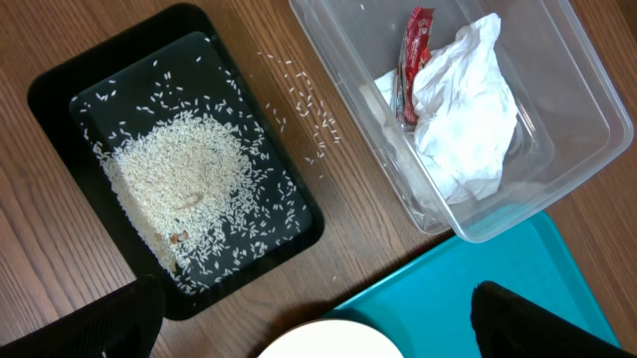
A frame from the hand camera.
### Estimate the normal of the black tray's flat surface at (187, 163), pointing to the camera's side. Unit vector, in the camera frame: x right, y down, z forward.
[0.10, 0.00, -1.00]

